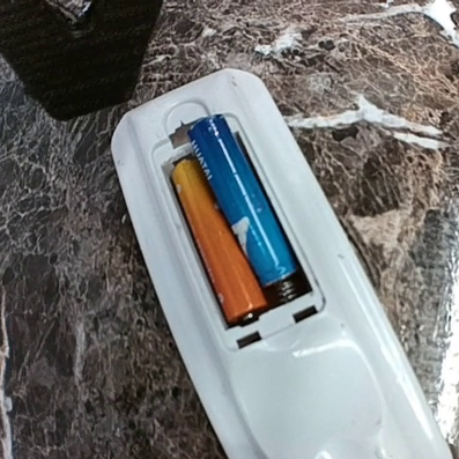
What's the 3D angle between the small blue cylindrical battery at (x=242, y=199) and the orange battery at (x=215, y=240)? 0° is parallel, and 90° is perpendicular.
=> 8 degrees
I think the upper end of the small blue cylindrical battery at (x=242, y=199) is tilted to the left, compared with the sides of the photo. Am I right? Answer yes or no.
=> Yes
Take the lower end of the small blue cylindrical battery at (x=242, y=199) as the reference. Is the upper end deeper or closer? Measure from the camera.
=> Deeper
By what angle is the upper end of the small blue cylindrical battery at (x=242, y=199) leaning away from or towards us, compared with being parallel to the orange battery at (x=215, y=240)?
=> Towards by 8 degrees
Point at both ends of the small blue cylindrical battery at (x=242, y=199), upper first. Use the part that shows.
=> (x=203, y=118) and (x=282, y=280)
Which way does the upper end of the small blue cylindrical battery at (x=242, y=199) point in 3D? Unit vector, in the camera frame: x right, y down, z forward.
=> [-0.42, -0.87, 0.26]
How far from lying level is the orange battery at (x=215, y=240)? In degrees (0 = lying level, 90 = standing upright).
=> 1 degree
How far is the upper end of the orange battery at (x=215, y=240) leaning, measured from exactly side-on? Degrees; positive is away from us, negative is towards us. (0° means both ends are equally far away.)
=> 23
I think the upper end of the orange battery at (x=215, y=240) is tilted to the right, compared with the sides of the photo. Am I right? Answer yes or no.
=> No
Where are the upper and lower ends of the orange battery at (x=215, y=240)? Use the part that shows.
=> (x=180, y=160) and (x=251, y=318)
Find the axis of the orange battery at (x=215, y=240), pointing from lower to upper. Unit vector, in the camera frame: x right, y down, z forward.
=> [-0.40, -0.84, 0.38]
